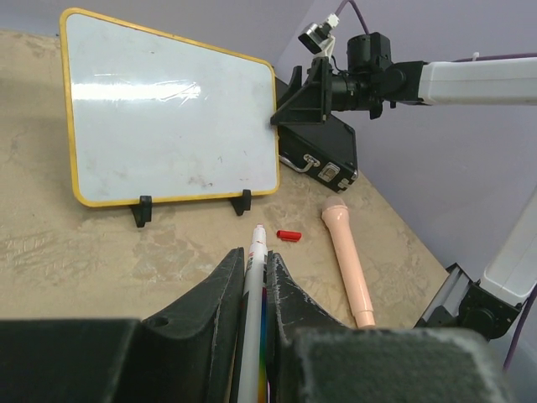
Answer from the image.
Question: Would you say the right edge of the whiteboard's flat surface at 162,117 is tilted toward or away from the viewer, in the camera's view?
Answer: away

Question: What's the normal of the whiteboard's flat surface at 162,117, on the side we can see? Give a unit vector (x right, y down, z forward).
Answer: (0.66, 0.01, -0.75)

